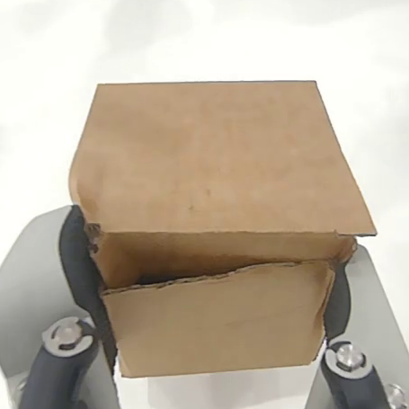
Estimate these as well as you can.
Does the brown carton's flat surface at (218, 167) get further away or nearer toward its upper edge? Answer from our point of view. further away
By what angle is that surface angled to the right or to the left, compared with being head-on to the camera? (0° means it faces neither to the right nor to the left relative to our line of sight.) 3° right
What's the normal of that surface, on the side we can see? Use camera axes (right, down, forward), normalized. [0.00, -0.74, -0.67]
